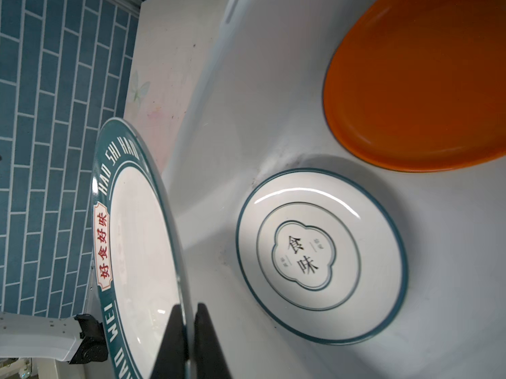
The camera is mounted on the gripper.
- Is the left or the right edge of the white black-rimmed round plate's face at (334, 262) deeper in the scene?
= Left
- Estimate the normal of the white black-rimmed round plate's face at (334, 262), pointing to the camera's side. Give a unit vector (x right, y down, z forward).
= (-0.53, -0.02, -0.84)
